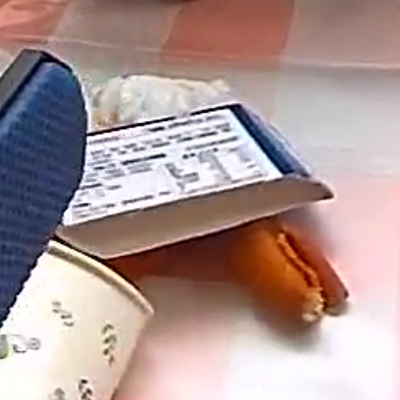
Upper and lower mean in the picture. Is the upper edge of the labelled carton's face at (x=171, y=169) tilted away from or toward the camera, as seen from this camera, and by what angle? 56° away
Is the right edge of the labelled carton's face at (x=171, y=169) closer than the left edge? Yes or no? Yes
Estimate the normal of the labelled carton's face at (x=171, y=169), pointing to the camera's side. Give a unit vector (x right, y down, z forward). [-0.08, -0.81, -0.58]
